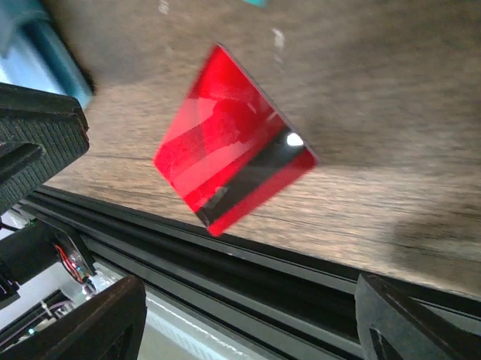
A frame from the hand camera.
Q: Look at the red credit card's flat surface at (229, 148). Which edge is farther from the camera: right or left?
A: The left edge
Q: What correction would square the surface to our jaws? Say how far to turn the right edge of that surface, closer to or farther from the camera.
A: Turn it farther from the camera by 35°
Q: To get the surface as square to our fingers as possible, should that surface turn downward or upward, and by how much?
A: Turn it upward by 11°
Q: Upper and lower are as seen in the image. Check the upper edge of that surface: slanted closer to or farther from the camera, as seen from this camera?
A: Closer to the camera
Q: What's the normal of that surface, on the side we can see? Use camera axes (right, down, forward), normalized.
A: [-0.60, 0.47, -0.65]
